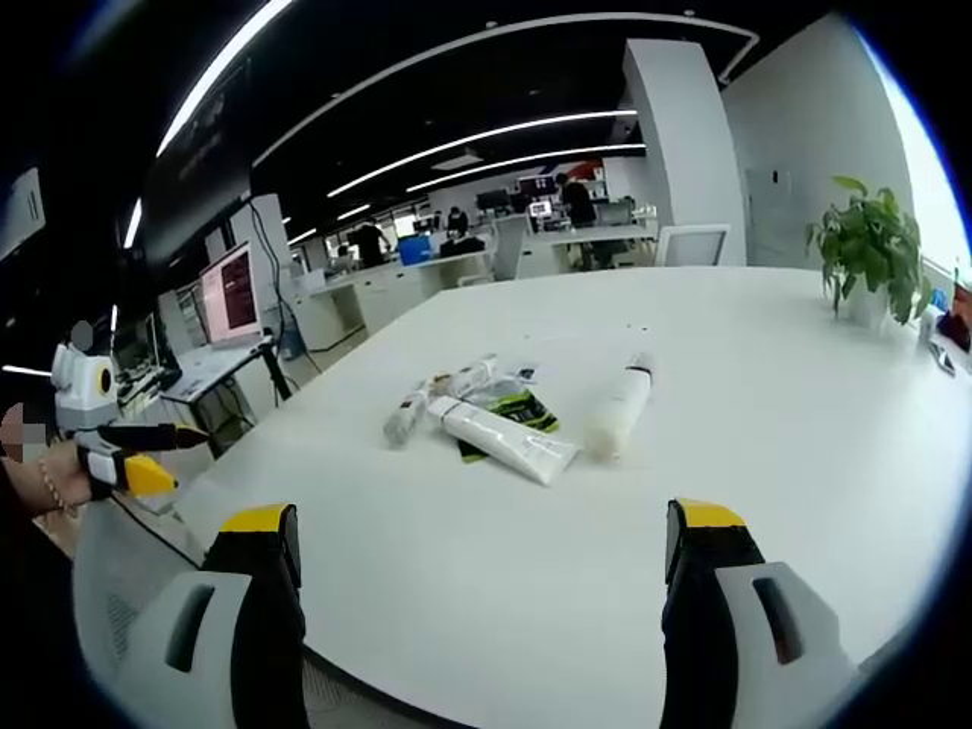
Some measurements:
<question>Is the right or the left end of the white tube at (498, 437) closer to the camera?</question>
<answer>The right end</answer>
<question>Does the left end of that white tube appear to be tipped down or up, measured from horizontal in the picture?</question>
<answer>Up</answer>
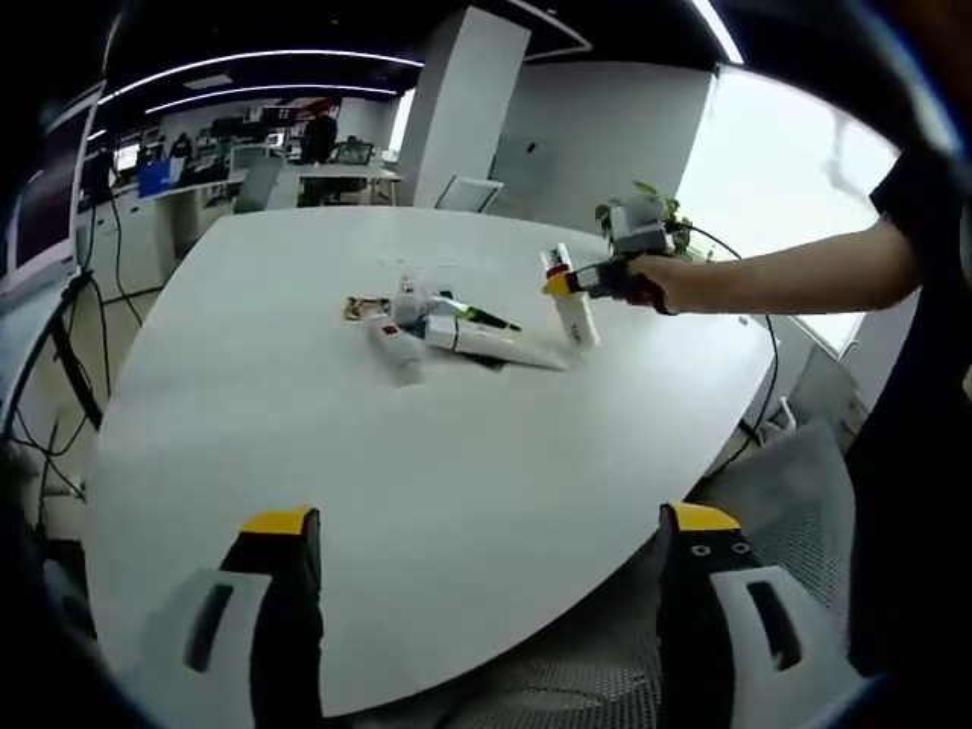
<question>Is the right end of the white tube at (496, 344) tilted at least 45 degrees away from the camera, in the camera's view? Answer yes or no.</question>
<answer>No</answer>
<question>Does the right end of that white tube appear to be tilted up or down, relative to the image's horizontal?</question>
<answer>Down</answer>
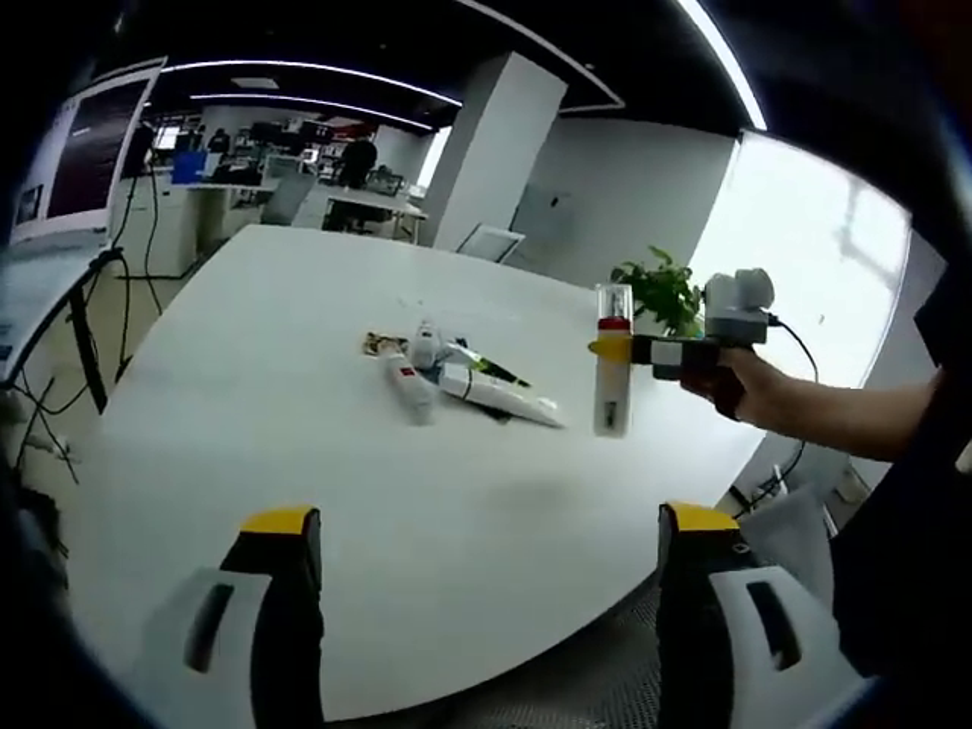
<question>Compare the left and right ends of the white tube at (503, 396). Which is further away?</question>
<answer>The right end</answer>
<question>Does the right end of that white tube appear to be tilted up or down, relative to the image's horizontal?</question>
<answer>Down</answer>
